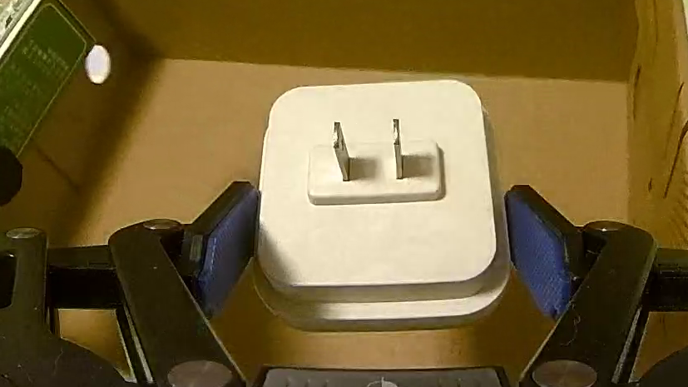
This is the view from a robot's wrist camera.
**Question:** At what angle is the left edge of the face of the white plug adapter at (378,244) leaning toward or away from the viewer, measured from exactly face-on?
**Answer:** 5° away

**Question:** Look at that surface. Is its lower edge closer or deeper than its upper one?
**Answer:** closer

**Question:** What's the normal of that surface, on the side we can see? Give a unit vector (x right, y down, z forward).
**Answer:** [-0.13, -0.42, -0.90]

